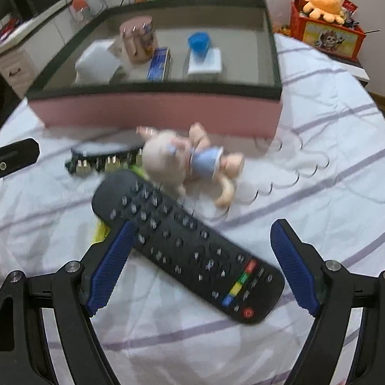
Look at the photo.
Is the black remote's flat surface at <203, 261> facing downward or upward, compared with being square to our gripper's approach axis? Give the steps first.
Normal (right, down, forward): (0.01, -0.31, -0.95)
Fingers: (0.03, -0.37, 0.93)
Result: upward
